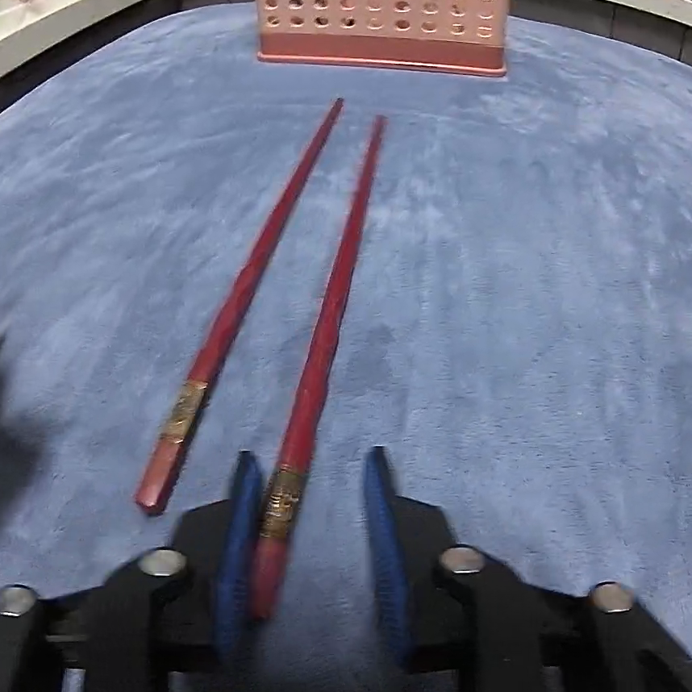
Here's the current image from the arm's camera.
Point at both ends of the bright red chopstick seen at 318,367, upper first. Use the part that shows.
381,116 and 253,617
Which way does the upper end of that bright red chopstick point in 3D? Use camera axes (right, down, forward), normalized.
[0.17, -0.77, 0.61]
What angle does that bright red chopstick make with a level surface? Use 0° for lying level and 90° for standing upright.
0°.
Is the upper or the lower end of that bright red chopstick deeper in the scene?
Upper.
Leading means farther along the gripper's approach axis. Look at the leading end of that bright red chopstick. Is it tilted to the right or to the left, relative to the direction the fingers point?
Right.
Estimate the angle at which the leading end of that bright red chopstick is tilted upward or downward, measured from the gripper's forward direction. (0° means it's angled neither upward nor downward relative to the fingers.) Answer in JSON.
{"direction": "up", "degrees": 37}
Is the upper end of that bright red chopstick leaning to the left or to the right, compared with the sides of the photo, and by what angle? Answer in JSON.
{"direction": "right", "degrees": 14}
